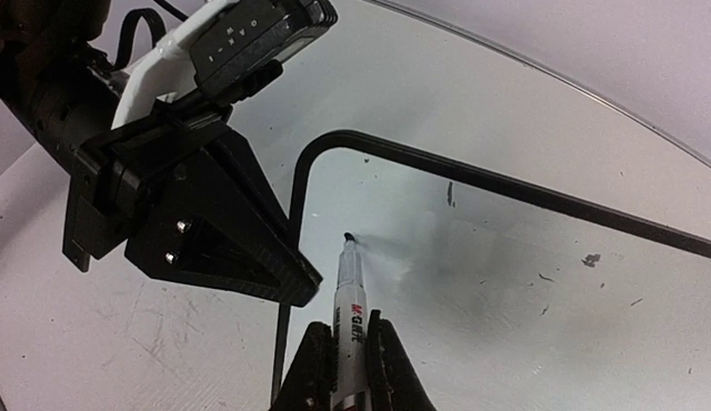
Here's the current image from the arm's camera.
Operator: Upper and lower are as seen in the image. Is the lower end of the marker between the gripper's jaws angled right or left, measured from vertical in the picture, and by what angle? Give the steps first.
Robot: Ends: lower (x=351, y=410); upper (x=350, y=233)
Result: 0°
